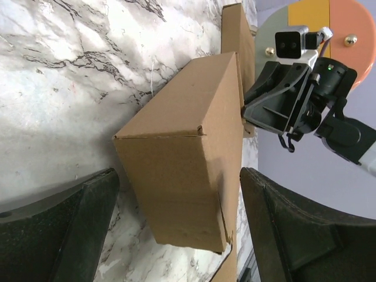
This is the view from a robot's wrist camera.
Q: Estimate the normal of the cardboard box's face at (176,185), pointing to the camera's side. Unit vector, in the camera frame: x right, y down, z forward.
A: x=-0.28, y=0.53, z=-0.80
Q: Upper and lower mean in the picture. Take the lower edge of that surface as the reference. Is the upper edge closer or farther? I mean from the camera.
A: Closer.
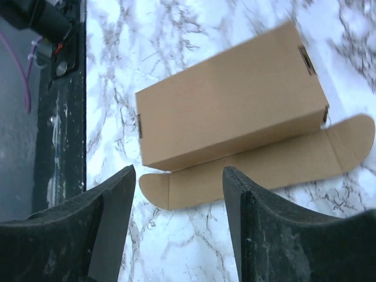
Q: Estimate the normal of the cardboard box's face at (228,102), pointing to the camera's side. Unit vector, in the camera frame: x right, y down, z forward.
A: x=-0.45, y=-0.23, z=-0.87
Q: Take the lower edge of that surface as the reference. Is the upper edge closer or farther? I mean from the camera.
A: Farther.
